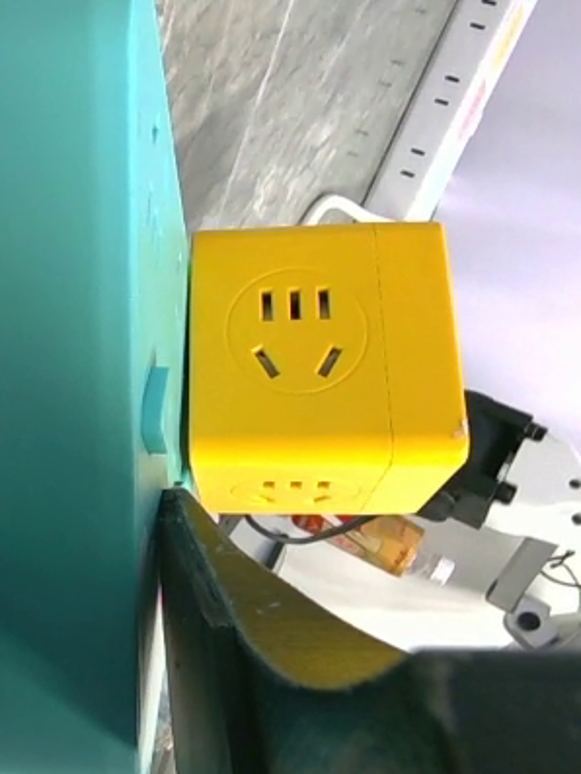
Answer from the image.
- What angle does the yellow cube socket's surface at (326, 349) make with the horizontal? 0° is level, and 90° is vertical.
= 86°
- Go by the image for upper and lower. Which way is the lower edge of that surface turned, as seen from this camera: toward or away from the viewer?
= Toward
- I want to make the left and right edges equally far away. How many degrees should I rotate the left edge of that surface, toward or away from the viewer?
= Turn it away from the viewer by 7°
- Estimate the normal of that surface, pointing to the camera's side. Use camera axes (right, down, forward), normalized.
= (0.07, -0.34, -0.94)
